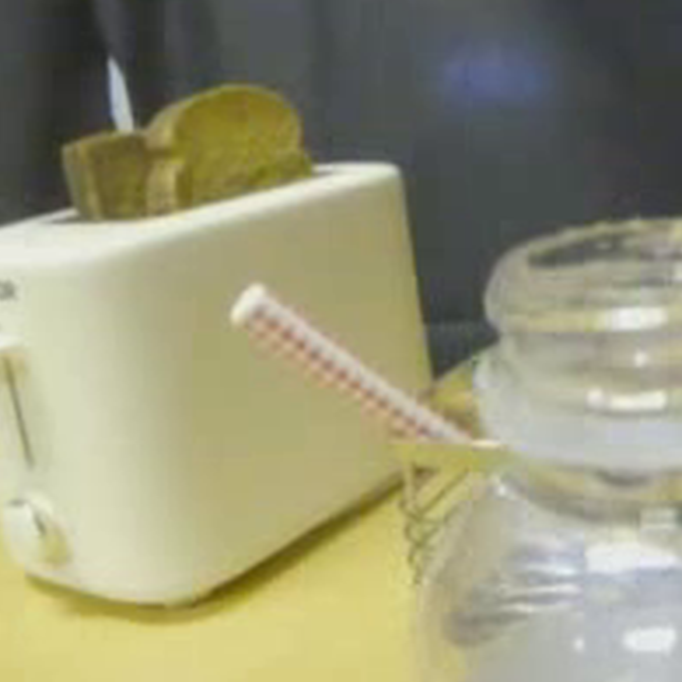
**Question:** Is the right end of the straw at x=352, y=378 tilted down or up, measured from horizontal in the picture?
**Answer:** Down

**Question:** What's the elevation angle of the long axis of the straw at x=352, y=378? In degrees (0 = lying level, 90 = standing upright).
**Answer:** 49°

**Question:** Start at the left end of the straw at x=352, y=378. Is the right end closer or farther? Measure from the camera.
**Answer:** Farther

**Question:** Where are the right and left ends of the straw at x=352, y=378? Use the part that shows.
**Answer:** x=470, y=454 and x=236, y=301

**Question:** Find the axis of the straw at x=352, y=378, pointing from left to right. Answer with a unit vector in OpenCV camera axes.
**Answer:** (0.79, 0.59, 0.19)

